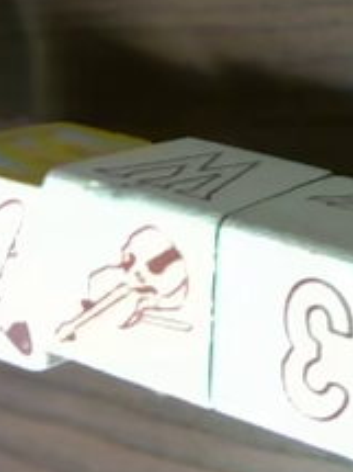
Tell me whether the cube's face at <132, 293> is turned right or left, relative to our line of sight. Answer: left
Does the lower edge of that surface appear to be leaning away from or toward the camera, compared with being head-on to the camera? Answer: away
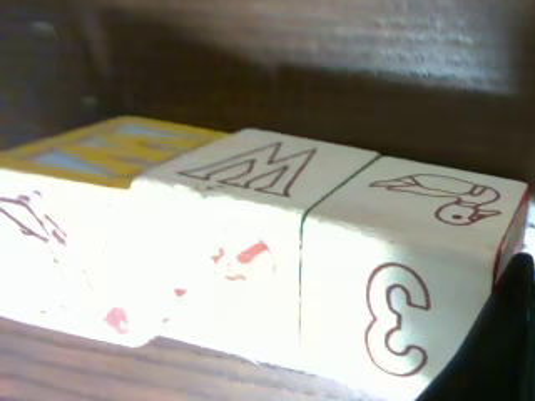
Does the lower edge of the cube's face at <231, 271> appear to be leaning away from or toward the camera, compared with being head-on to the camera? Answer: away
